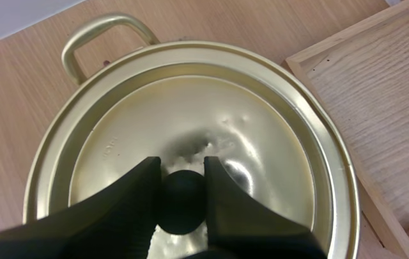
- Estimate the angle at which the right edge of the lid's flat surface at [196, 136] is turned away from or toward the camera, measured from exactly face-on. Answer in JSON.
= {"direction": "toward", "degrees": 4}
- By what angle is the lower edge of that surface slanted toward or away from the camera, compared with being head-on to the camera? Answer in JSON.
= {"direction": "none", "degrees": 0}
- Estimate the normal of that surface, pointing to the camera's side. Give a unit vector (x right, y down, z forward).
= (-0.04, -0.03, -1.00)
